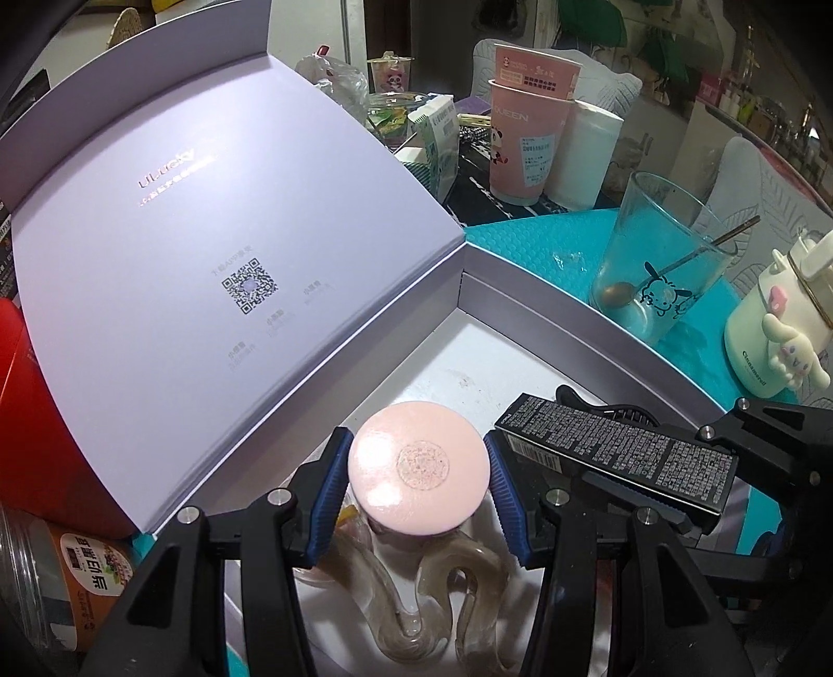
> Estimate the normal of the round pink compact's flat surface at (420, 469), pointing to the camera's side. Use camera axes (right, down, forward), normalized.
(0.08, -0.58, -0.81)
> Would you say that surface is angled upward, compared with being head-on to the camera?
yes
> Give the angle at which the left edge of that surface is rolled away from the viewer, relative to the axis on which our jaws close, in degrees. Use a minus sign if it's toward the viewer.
-4
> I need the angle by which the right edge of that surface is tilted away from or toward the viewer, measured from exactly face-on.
away by 6°
